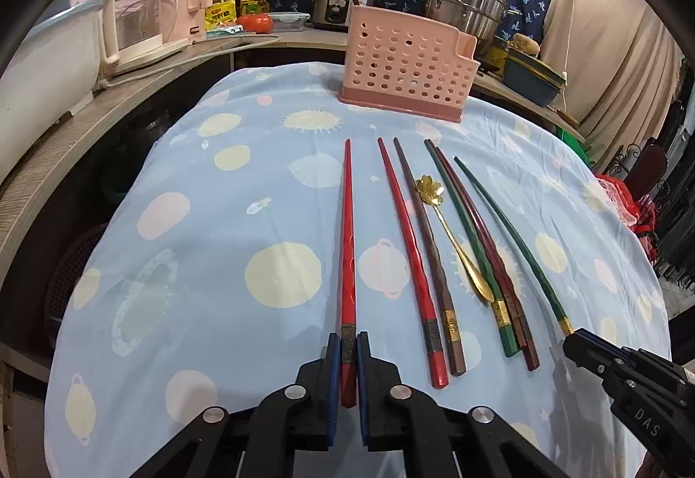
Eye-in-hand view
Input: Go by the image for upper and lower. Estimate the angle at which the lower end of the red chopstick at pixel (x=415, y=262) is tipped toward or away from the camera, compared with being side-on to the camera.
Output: 41° toward the camera
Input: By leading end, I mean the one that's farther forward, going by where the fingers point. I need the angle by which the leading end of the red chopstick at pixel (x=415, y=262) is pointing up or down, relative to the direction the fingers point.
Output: 42° up
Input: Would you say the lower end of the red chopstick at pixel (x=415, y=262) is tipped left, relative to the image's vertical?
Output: No
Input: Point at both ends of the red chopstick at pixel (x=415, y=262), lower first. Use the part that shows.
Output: (x=442, y=388) and (x=378, y=138)
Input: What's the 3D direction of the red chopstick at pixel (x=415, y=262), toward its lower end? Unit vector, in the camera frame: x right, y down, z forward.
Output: [0.07, 0.77, -0.63]
